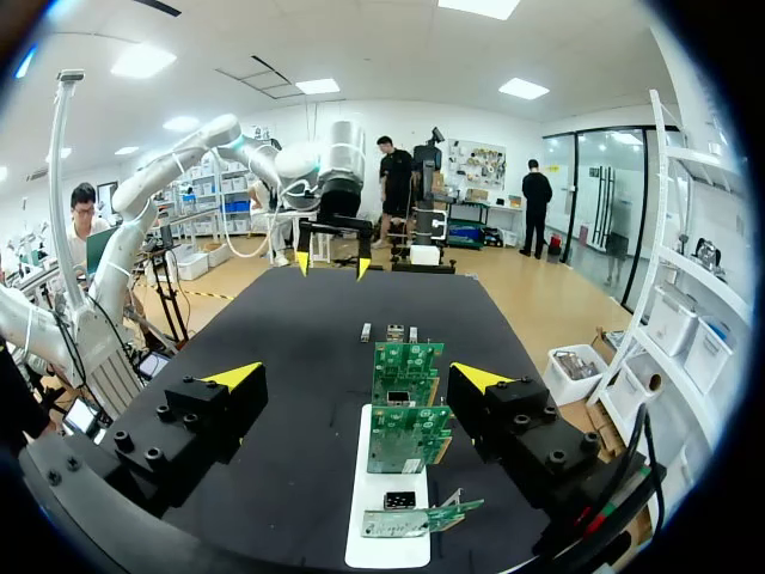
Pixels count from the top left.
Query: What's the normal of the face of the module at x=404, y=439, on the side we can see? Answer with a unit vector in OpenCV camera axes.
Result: (0.00, 0.40, -0.92)
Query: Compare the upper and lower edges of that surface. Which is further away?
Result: Lower.
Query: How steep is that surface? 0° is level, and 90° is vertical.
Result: 90°.
